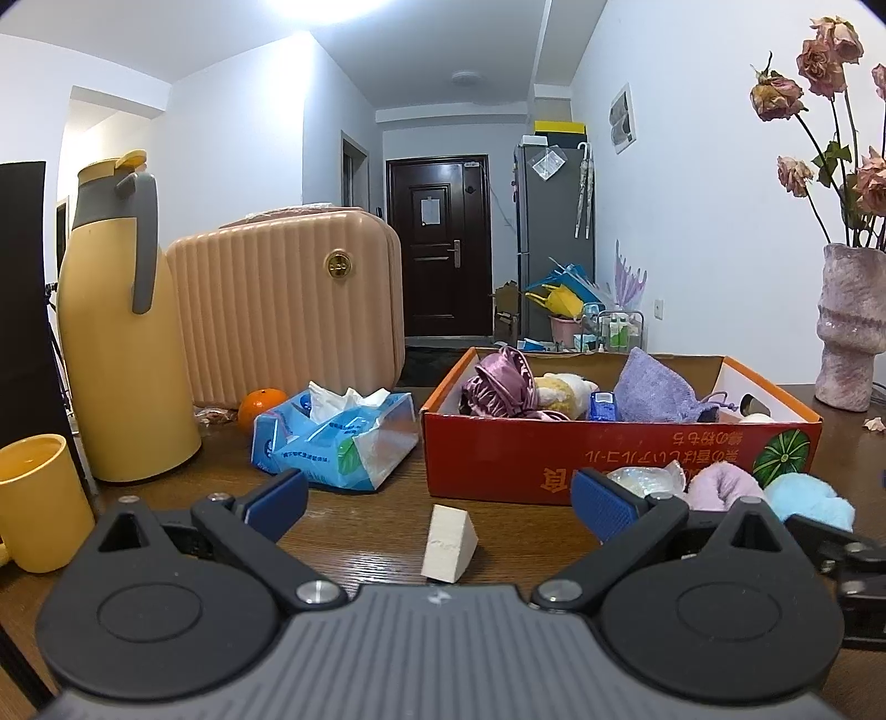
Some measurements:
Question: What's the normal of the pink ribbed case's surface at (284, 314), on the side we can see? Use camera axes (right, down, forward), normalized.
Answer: [-0.06, 0.24, -0.97]

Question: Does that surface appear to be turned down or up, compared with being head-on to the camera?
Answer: down

